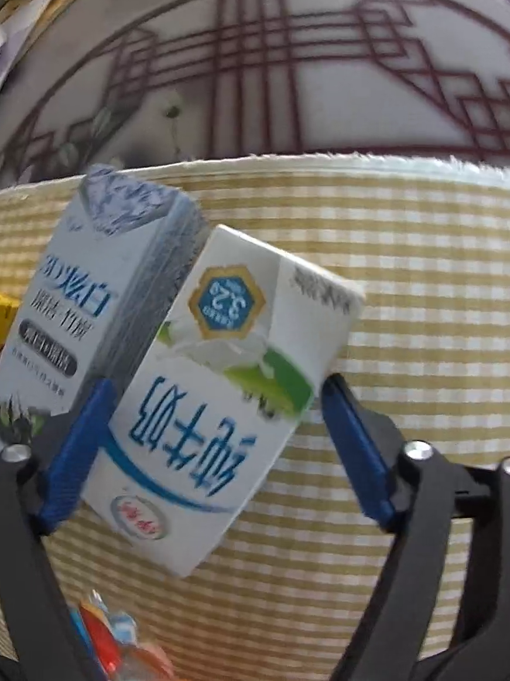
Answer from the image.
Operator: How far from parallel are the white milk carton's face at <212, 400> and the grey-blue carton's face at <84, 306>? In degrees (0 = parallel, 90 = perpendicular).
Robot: 2°
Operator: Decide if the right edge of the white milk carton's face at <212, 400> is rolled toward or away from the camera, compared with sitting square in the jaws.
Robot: Toward
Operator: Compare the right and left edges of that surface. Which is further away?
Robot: Left
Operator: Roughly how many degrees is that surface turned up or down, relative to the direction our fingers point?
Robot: Up by 28°
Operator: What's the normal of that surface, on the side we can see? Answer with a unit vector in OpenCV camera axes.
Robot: x=-0.23, y=-0.07, z=-0.97
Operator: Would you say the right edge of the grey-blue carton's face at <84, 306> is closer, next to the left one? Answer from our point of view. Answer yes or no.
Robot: Yes
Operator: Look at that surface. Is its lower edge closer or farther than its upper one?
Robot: Closer
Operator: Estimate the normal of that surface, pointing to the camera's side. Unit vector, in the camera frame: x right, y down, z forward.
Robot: x=-0.20, y=-0.09, z=-0.98
